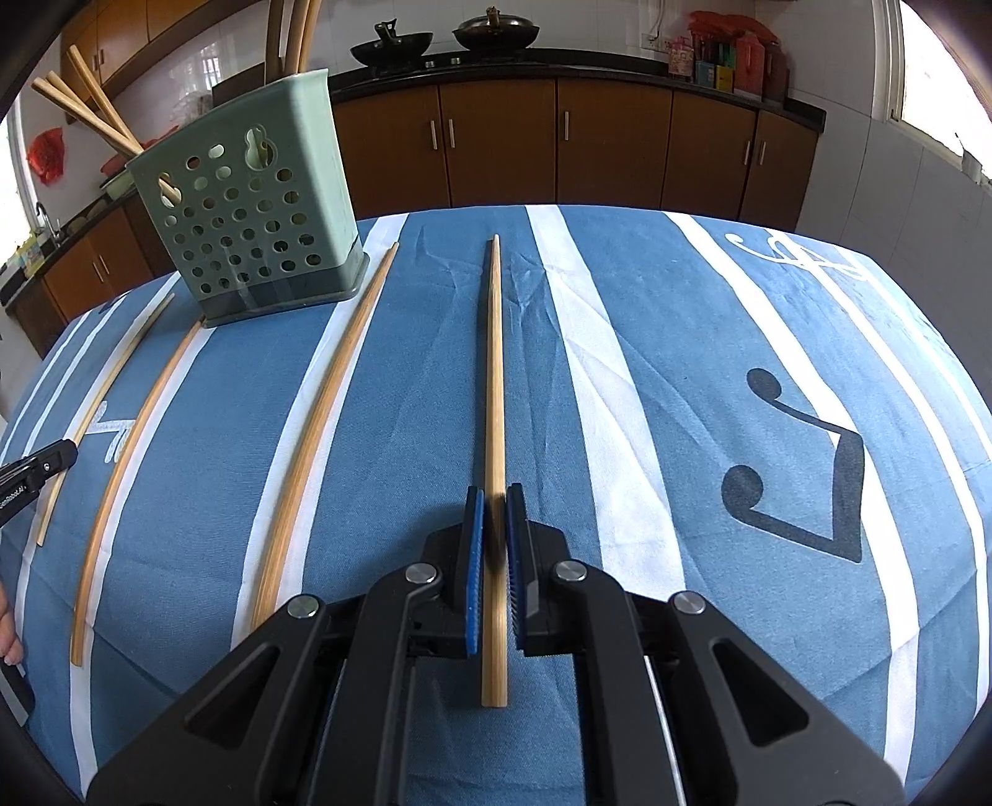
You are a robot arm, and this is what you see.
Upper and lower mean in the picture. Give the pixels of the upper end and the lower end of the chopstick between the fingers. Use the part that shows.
column 494, row 234 and column 495, row 707
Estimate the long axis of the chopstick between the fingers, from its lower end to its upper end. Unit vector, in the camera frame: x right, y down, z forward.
[0.00, -0.77, 0.64]
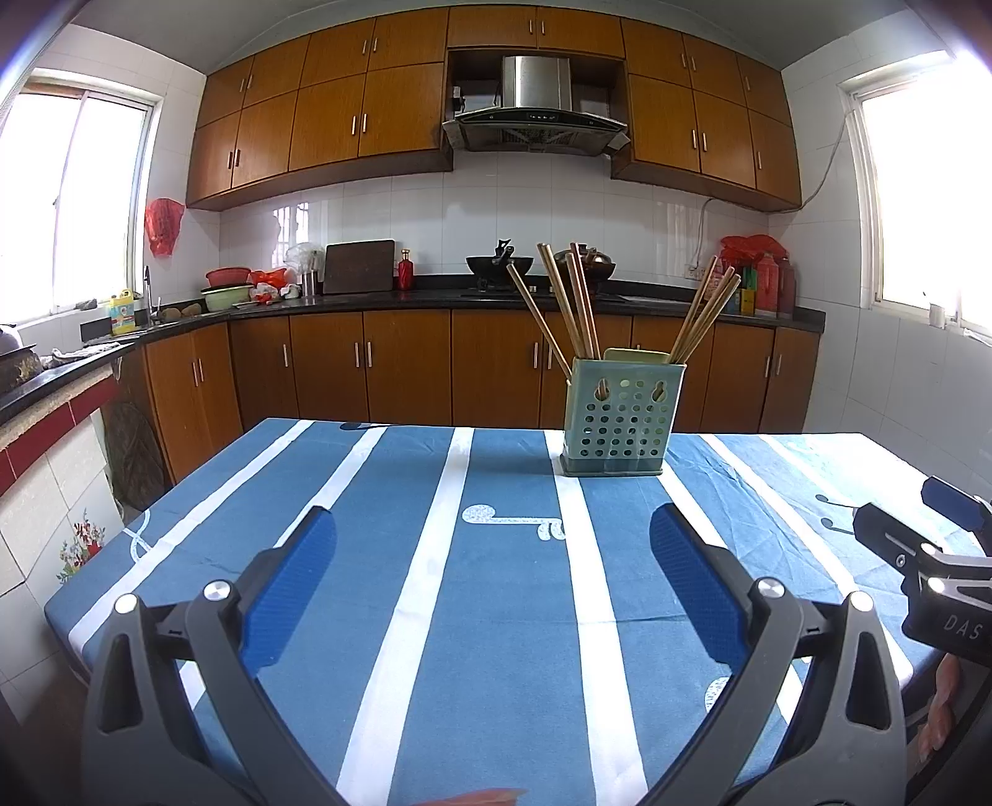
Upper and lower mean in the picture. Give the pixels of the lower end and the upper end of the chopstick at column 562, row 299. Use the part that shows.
column 581, row 357 and column 541, row 242
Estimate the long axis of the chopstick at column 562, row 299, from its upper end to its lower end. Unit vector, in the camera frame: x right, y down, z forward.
[0.37, 0.82, 0.44]
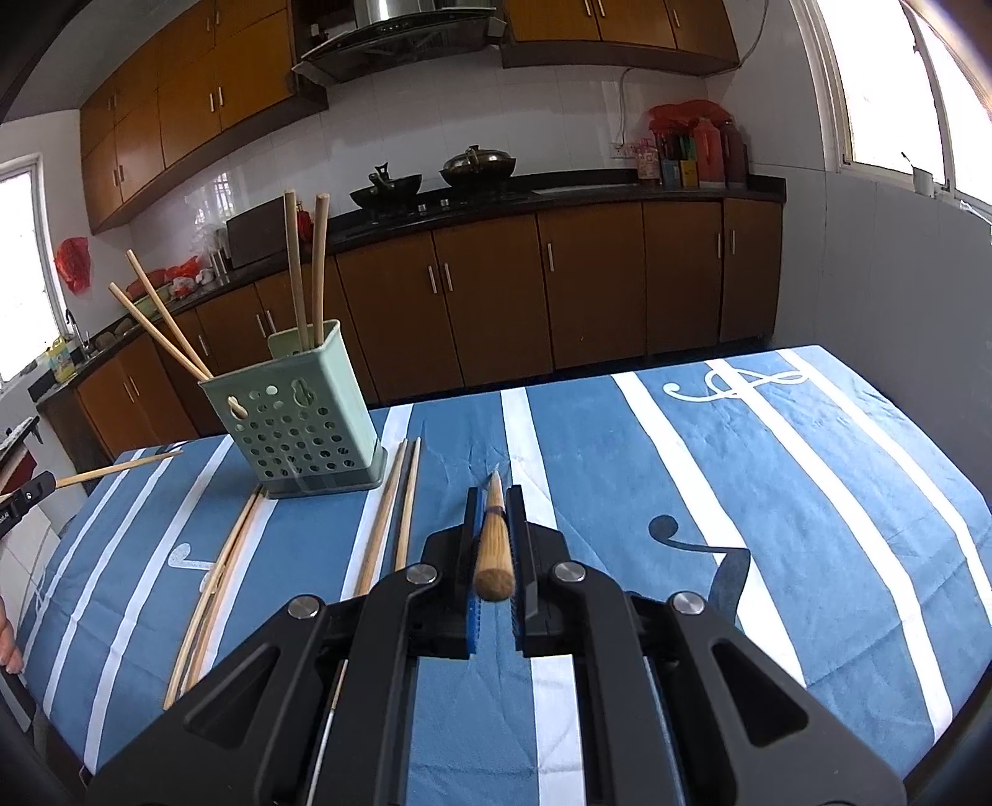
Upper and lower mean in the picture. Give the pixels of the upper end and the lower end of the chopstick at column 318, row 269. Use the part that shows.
column 323, row 193 and column 318, row 346
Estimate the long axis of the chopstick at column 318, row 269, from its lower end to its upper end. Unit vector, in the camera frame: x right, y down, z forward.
[0.28, -0.67, -0.69]
